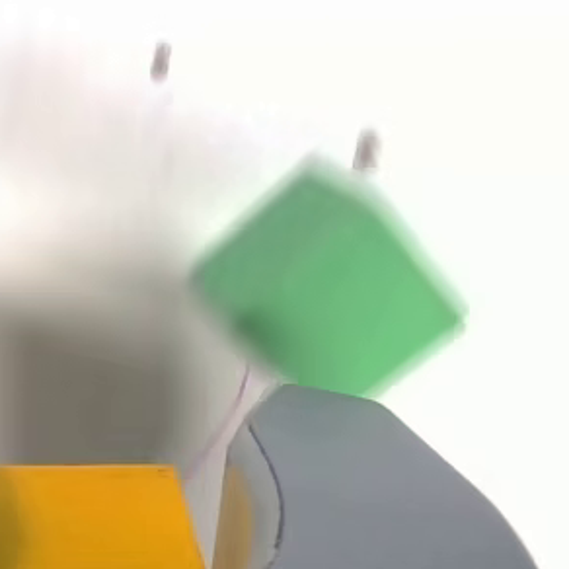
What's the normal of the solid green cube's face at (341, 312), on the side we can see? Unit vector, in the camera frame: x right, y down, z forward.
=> (0.34, 0.27, -0.90)
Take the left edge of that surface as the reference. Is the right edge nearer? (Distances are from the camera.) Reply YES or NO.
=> NO
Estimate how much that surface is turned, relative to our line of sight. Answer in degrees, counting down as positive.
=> 19
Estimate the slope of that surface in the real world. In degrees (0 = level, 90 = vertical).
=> 3°.
